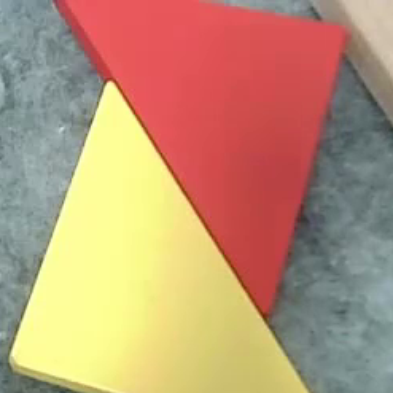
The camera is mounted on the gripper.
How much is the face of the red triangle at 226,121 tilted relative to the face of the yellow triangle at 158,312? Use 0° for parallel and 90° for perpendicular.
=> 3 degrees.
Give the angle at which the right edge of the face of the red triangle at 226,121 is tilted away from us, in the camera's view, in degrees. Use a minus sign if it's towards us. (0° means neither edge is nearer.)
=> 7
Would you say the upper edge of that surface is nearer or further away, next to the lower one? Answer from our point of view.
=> Further away.
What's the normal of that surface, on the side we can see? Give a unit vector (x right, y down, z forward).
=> (0.07, -0.45, -0.89)
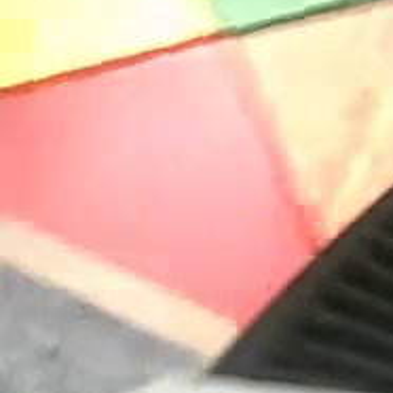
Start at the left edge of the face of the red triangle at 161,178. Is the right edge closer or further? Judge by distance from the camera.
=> Closer.
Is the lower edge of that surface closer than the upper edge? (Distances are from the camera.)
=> No.
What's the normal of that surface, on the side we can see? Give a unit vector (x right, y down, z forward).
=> (-0.44, 0.47, -0.77)
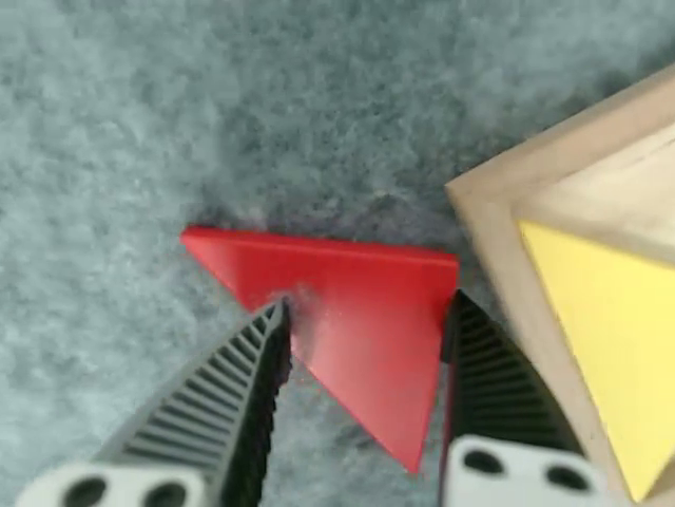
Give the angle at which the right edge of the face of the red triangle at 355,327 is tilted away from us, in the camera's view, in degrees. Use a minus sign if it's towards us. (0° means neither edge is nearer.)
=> 2
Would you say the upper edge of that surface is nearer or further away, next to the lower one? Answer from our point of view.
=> Nearer.
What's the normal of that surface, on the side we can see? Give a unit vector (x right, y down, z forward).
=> (0.00, 0.36, -0.93)
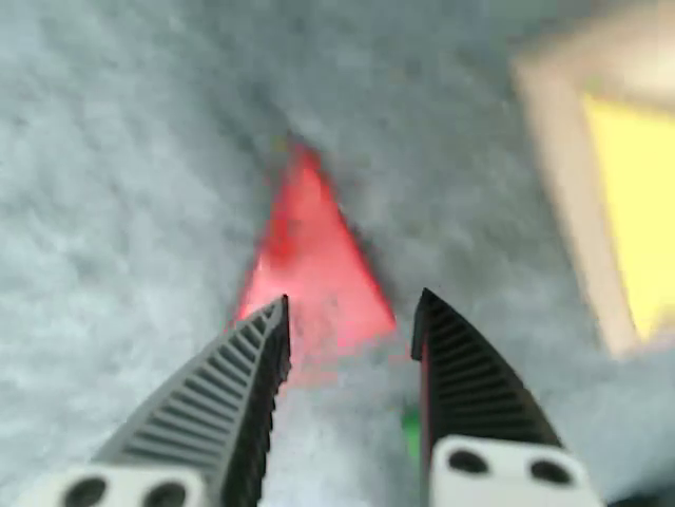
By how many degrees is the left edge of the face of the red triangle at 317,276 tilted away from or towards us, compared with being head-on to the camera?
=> 4 degrees towards us.
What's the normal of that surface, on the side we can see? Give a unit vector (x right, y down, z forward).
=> (0.08, 0.63, -0.77)
